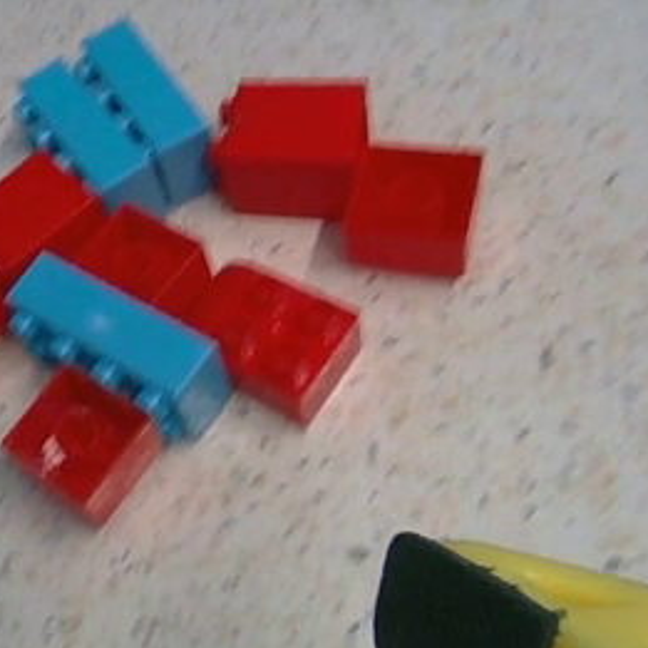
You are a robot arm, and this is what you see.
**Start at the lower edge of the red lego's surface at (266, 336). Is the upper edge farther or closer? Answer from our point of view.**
farther

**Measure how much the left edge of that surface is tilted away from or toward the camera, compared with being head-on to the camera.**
away from the camera by 7 deg

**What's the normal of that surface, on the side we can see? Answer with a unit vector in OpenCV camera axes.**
(-0.06, -0.50, -0.87)

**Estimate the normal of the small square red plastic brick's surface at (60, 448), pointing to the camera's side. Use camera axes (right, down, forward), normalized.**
(0.05, -0.53, -0.85)

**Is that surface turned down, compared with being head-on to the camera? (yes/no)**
no

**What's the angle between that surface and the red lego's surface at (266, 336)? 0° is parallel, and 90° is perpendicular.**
6 deg

